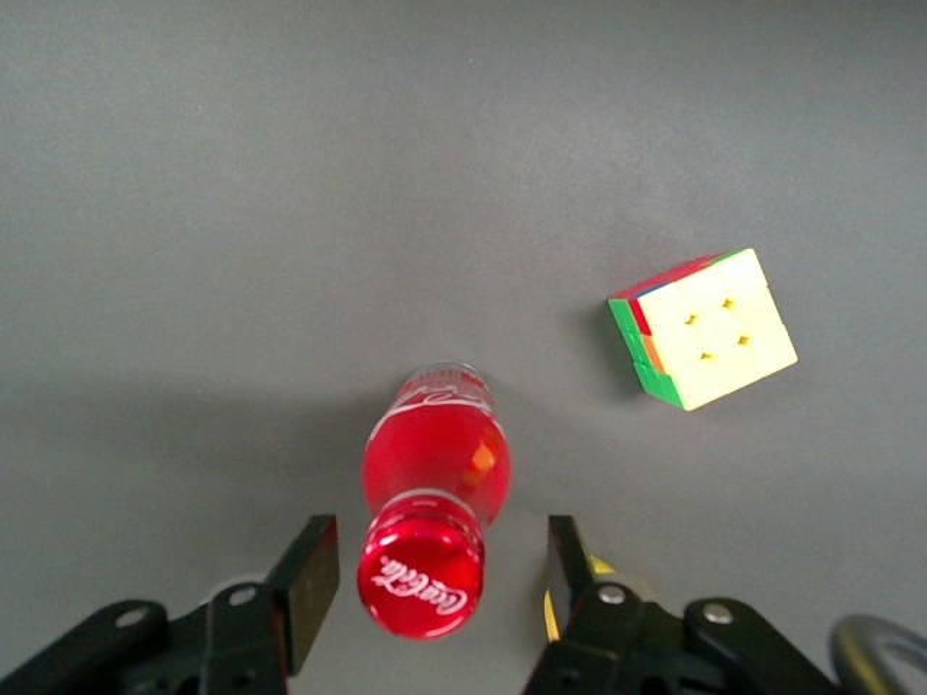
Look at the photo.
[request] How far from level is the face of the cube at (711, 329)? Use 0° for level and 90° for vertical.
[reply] 1 degree
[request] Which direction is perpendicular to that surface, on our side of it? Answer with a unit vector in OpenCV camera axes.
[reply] (0.02, 0.09, -1.00)
